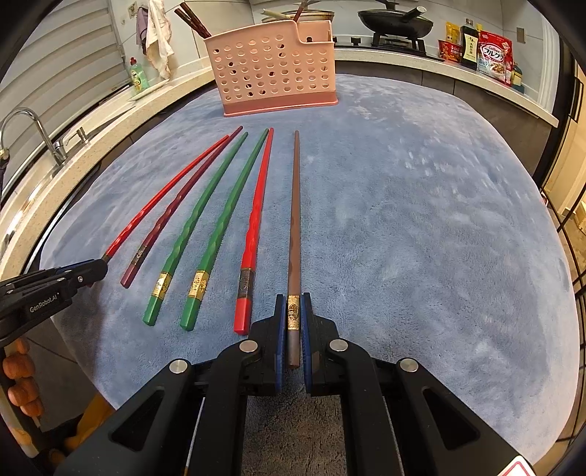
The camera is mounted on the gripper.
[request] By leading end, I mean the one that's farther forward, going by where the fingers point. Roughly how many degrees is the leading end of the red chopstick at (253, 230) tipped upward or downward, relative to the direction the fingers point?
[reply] up by 39°
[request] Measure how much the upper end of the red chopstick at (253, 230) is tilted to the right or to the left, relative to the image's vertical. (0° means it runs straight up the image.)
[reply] right by 9°
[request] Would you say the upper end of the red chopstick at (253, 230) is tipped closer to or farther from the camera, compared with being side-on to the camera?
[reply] farther
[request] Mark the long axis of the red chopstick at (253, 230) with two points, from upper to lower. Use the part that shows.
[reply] (272, 128) and (240, 335)
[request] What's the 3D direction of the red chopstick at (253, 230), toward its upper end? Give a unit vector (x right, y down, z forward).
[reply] [0.01, -0.78, 0.62]
